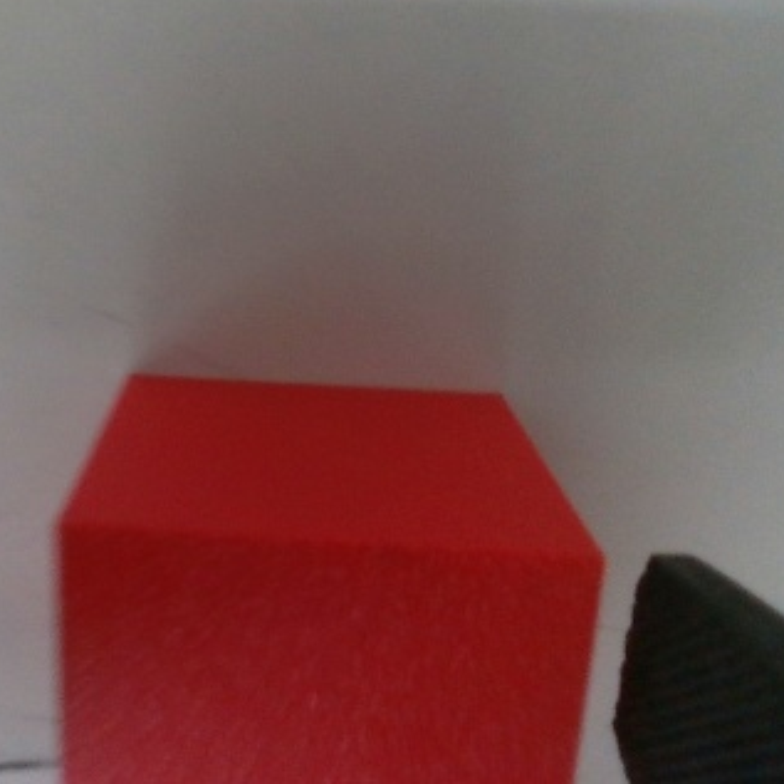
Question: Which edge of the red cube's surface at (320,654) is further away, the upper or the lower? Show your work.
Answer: Normal (right, down, forward): (0.10, 0.27, -0.96)
Result: Lower

